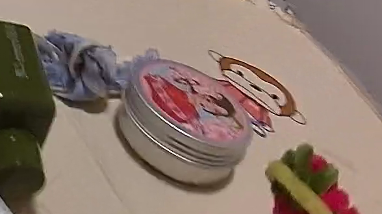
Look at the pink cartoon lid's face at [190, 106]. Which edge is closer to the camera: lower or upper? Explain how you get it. Normal (right, down, forward): (0.42, -0.76, -0.49)
Result: lower
